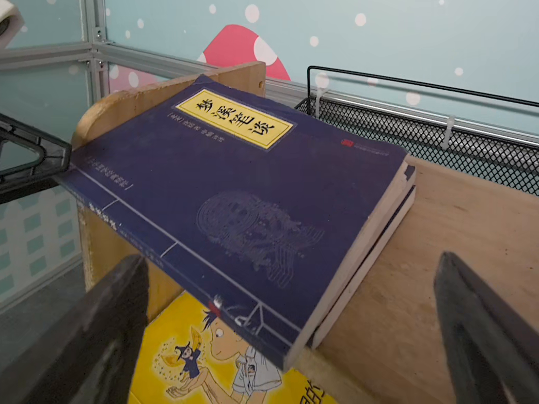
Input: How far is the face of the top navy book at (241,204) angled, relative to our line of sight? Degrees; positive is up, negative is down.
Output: 48
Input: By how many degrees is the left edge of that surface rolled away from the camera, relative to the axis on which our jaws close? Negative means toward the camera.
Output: 1
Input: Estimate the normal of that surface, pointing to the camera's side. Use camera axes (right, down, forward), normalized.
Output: (-0.05, -0.74, -0.67)
